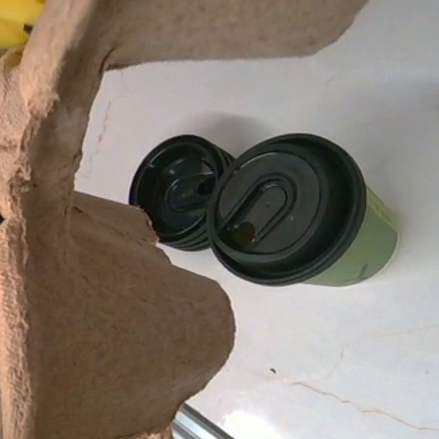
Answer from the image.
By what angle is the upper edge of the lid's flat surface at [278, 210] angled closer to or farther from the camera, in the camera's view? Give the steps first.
Normal (right, down, forward): (-0.55, -0.23, -0.80)
Result: 16 degrees farther

